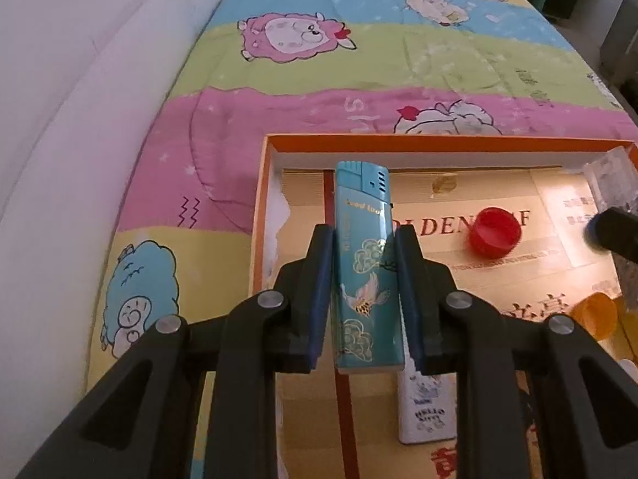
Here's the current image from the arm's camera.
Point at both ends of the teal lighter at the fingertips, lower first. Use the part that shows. (369, 372) and (362, 160)
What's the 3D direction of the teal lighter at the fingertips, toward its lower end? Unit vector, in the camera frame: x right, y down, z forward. x=-0.03, y=0.94, z=-0.33
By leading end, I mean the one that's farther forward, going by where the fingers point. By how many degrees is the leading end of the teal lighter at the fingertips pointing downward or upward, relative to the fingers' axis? 40° upward.
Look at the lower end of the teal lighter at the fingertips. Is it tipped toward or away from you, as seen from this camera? Toward me.
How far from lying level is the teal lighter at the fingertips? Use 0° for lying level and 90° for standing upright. 8°.
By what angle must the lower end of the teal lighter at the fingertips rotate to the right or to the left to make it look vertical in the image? Turn it 2° to the left.
